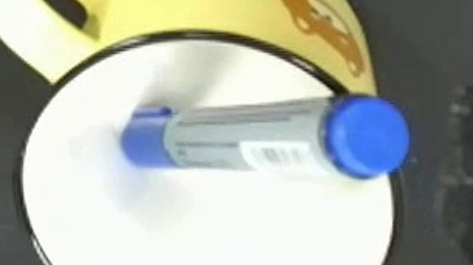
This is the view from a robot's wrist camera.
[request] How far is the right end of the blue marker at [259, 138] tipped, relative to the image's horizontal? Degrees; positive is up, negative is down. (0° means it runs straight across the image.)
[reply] 1
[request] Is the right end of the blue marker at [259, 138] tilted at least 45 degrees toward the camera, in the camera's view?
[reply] Yes.
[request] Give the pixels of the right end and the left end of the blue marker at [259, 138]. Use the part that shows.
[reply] [408, 135] and [120, 140]
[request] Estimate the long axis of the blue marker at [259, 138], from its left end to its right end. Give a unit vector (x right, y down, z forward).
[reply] [0.59, -0.03, -0.81]
